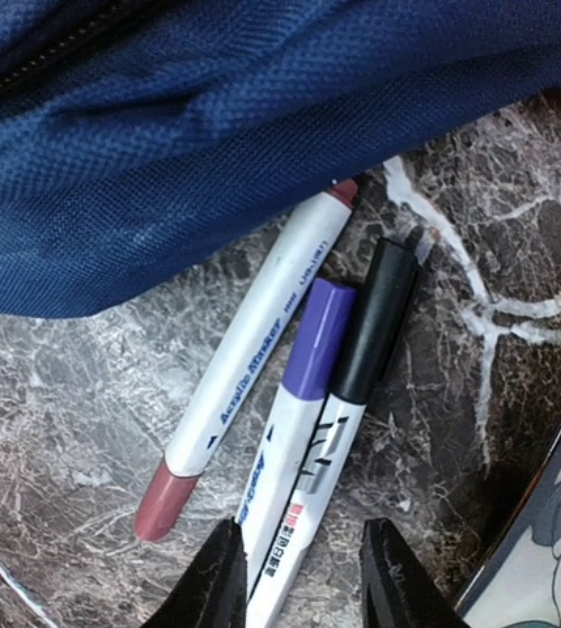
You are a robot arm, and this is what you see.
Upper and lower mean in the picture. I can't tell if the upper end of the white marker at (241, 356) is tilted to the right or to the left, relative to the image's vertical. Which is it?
Right

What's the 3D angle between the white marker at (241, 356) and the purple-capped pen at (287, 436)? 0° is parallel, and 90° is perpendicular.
13 degrees

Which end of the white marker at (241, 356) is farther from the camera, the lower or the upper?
Lower

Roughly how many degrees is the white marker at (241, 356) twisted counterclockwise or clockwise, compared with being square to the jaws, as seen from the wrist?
31 degrees CW

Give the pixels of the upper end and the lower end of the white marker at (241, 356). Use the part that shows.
(344, 176) and (143, 539)

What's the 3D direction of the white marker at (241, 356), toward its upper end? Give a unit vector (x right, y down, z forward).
(0.49, -0.86, -0.15)

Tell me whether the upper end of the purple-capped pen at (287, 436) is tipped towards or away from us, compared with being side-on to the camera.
Towards

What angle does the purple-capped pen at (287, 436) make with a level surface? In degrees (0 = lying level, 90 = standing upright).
0 degrees

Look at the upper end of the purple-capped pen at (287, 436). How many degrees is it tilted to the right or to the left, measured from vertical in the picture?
18 degrees right

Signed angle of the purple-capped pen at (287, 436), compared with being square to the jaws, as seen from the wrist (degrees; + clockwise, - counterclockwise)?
18

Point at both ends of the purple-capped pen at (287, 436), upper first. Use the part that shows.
(337, 284) and (235, 589)

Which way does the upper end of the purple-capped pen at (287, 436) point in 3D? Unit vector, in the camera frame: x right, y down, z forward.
(0.29, -0.94, -0.16)

